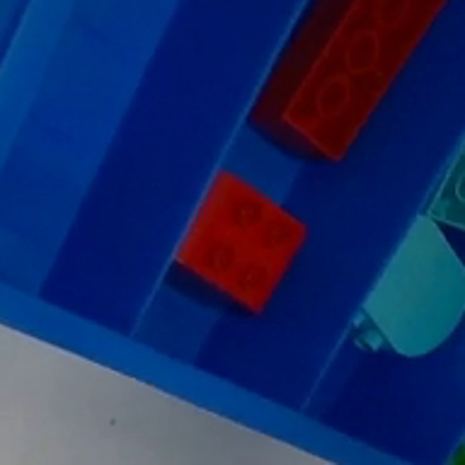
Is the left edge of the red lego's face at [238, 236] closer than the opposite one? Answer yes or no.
yes
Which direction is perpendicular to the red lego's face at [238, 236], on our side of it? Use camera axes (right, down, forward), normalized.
[0.68, 0.16, -0.72]
